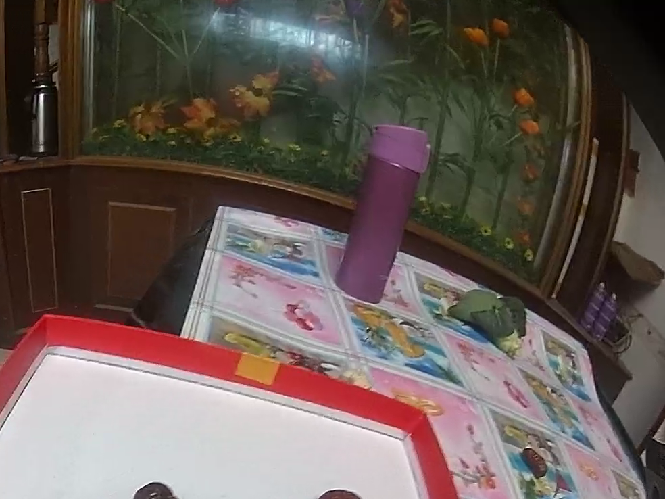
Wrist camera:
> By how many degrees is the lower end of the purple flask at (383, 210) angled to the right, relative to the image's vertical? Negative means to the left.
-15
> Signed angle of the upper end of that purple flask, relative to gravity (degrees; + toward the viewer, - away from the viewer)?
2
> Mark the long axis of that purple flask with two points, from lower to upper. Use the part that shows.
(355, 297) and (403, 123)
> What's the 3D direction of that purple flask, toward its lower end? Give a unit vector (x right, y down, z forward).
x=-0.30, y=0.92, z=0.25
